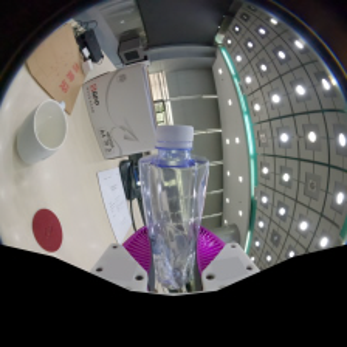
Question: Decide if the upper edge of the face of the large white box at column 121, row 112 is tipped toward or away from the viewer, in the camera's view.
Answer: toward the viewer

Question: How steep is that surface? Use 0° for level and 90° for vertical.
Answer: 90°

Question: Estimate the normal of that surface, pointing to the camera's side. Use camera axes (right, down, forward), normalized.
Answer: [0.08, 0.60, -0.80]

